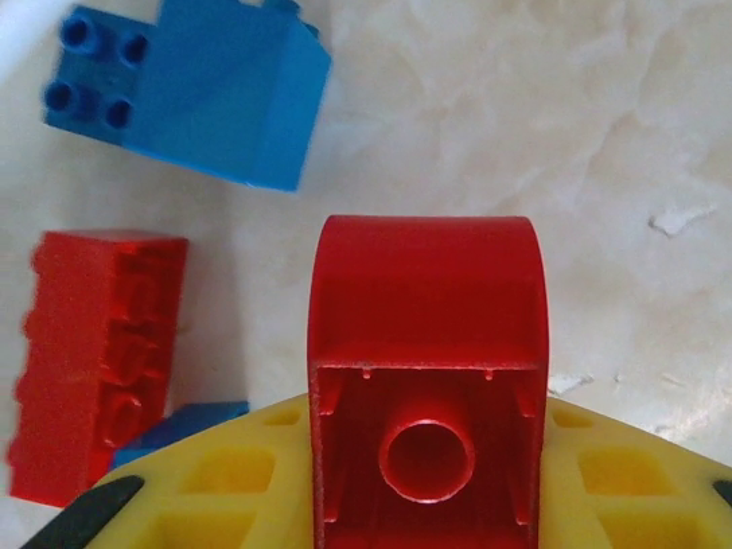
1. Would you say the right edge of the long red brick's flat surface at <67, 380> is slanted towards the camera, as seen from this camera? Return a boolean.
True
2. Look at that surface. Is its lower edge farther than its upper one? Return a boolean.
True
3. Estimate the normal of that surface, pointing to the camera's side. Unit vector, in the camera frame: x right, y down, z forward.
x=-0.20, y=0.11, z=-0.97
